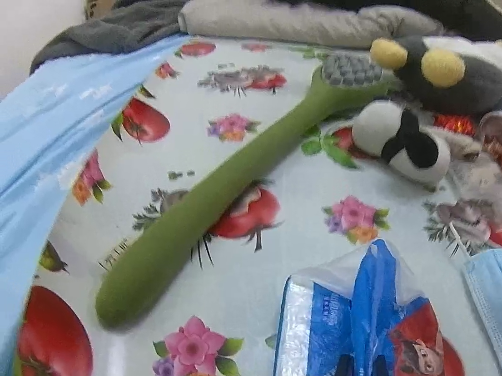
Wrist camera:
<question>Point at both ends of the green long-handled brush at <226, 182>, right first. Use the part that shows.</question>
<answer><375, 62> and <104, 327></answer>
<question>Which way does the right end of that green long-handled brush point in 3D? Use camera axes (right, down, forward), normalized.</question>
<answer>(0.55, -0.57, 0.62)</answer>
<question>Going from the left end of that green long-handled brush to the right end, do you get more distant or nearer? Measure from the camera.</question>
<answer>More distant.</answer>
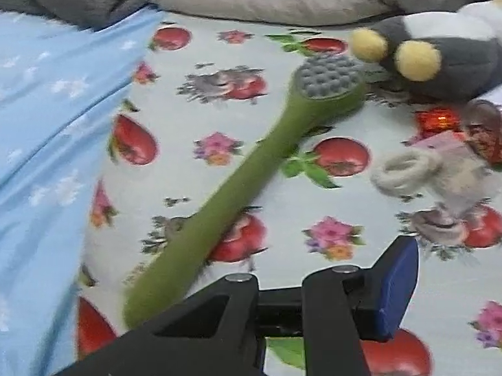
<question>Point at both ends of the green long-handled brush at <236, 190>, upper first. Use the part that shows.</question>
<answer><356, 56> and <131, 331></answer>
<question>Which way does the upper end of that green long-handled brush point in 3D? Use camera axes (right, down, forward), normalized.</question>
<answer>(0.52, -0.61, 0.60)</answer>
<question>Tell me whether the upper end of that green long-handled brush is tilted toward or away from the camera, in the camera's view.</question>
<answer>Away.</answer>
